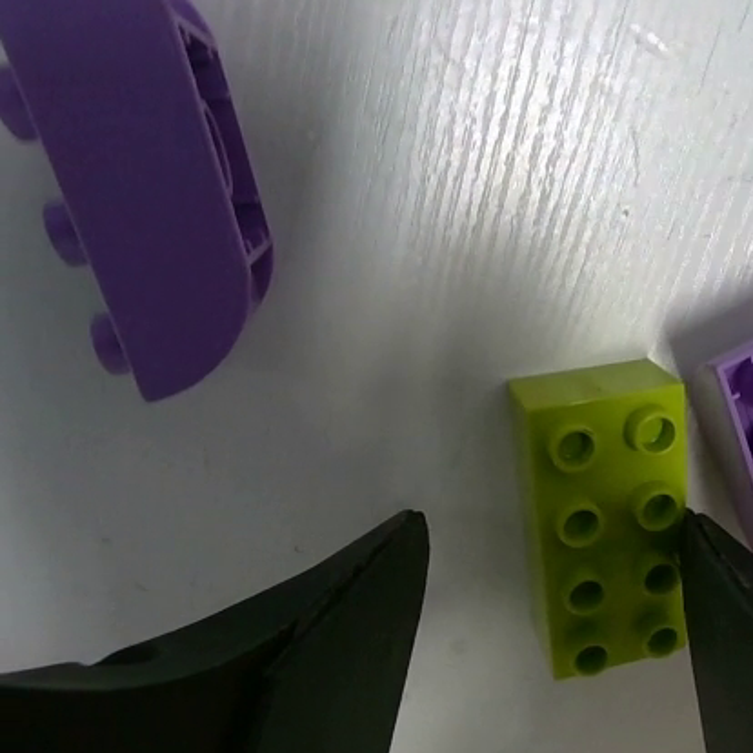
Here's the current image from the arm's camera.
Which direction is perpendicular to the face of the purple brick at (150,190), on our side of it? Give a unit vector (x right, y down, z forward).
[0.03, 0.28, -0.96]

